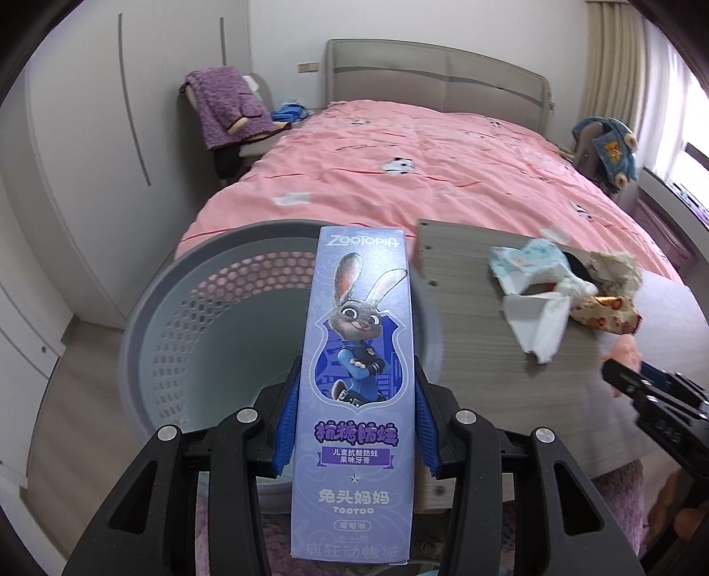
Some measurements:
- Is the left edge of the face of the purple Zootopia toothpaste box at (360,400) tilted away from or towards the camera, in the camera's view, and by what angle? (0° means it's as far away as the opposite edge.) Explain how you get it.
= Normal (right, down, forward): (0.00, -0.54, -0.84)
Result: 1° towards
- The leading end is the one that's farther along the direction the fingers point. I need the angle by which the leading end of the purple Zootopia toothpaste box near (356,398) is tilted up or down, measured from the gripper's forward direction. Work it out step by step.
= Ends: upper (361,227); lower (351,563)
Axis, lower to upper (right, down, forward): (0.03, -0.84, 0.55)
Fingers: (-0.01, -0.21, 0.98)
Result: 45° up
